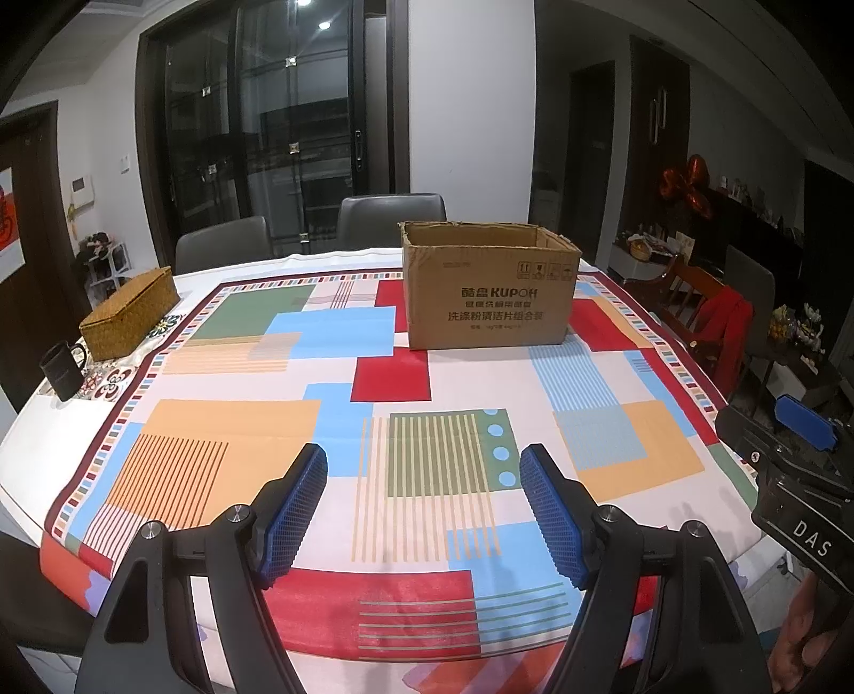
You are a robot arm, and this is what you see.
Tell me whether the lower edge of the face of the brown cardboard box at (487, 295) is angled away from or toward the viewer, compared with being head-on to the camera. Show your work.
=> Normal (right, down, forward): [0.08, 0.56, -0.82]
Result: away from the viewer
